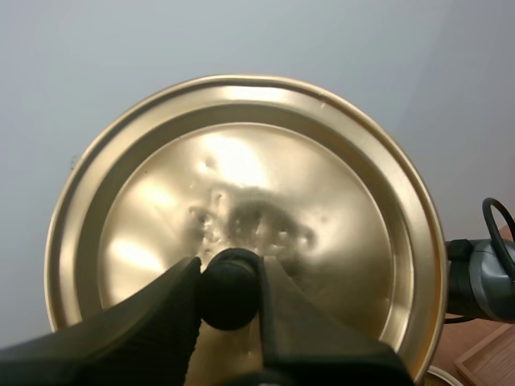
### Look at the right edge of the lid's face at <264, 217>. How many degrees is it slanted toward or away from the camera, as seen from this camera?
4 degrees toward the camera

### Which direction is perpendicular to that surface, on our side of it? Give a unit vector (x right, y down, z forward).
[-0.10, -0.02, -0.99]

